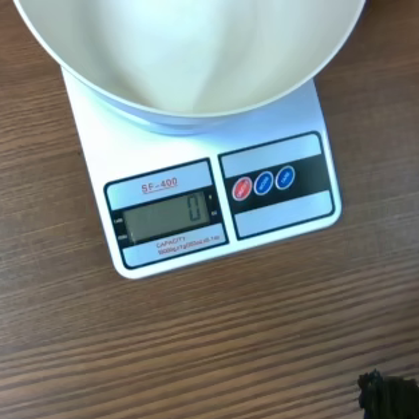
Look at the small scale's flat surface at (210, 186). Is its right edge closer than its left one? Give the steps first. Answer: Normal (right, down, forward): (0.19, 0.02, -0.98)
Result: no
